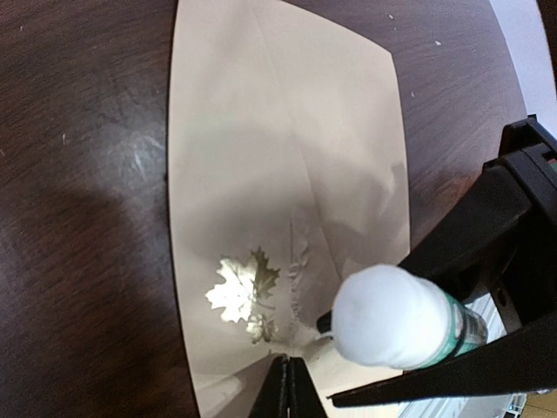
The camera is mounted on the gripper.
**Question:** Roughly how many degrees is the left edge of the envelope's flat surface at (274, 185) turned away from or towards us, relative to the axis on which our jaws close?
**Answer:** 34 deg towards us

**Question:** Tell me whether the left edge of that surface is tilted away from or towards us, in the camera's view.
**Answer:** Towards us

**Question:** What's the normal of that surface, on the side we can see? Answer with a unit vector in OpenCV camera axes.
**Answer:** [0.53, -0.01, -0.85]

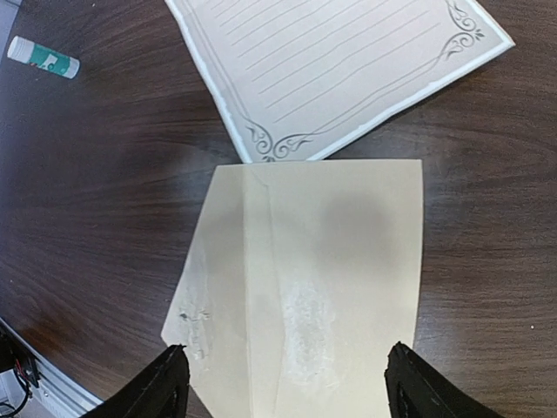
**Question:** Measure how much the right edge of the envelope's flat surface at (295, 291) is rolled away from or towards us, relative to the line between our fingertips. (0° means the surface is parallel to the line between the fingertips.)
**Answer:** 17 deg towards us

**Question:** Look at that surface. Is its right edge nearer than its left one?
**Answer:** Yep

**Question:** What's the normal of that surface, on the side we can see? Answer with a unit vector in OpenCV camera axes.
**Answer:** [-0.31, 0.00, -0.95]

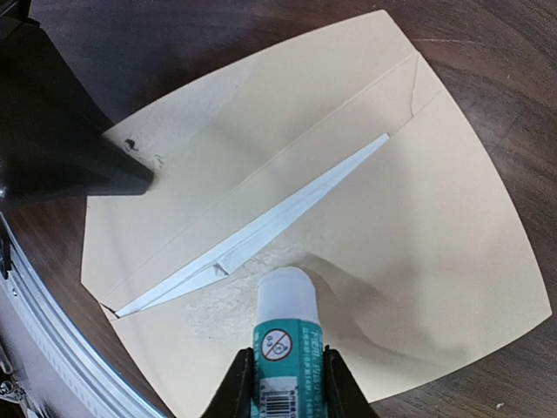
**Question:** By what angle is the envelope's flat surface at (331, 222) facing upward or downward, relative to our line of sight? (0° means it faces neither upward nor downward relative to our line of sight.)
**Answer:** 12 deg downward

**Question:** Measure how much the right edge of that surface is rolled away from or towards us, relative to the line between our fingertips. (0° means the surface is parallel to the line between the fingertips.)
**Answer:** 20 deg towards us

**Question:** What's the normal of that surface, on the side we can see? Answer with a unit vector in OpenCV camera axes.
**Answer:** [-0.36, 0.16, -0.92]

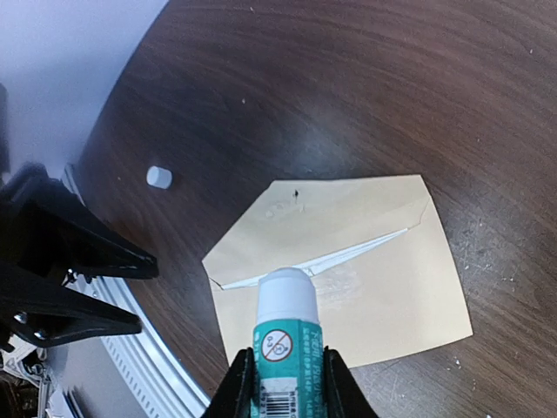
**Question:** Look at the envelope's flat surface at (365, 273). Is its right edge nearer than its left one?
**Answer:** Yep

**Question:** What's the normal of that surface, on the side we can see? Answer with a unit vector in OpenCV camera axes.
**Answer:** [-0.47, -0.15, -0.87]

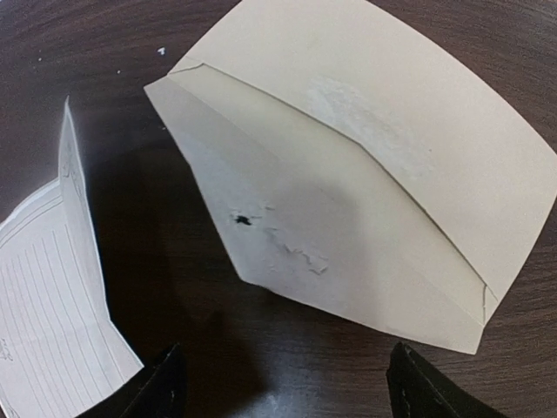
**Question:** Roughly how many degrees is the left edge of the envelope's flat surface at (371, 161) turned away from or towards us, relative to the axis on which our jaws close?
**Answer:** 5 deg away from us

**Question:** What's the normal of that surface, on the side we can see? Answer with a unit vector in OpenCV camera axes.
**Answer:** [-0.11, -0.08, -0.99]

